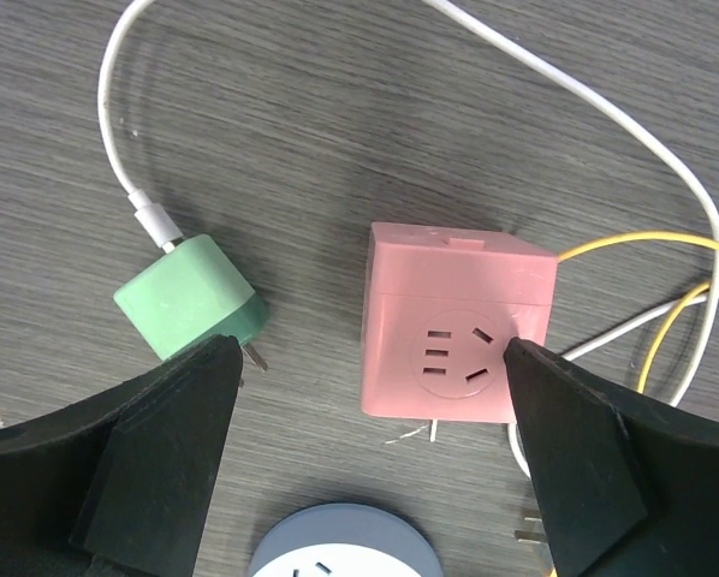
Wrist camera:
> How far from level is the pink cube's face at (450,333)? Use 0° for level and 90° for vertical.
1 degree
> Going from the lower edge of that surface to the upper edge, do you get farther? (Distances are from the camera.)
No
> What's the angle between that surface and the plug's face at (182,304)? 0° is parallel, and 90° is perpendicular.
4 degrees
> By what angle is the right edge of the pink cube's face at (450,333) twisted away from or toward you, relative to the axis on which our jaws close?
Away by 2 degrees
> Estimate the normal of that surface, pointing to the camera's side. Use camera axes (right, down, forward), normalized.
(-0.01, 0.26, -0.97)
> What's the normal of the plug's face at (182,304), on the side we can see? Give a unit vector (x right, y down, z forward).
(-0.02, 0.19, -0.98)
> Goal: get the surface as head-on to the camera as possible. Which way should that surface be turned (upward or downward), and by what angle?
Turn it up by 14 degrees
